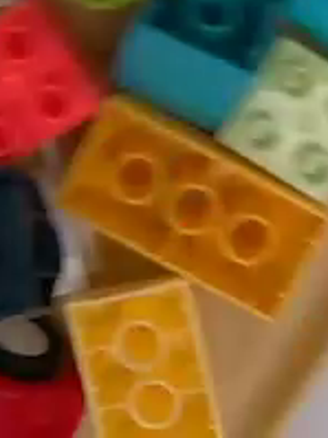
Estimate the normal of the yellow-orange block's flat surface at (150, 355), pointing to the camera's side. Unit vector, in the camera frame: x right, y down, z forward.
[0.00, 0.36, -0.93]
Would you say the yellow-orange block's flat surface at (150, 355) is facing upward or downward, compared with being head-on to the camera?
downward
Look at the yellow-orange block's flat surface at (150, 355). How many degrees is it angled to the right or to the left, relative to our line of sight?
to the left by 1 degree
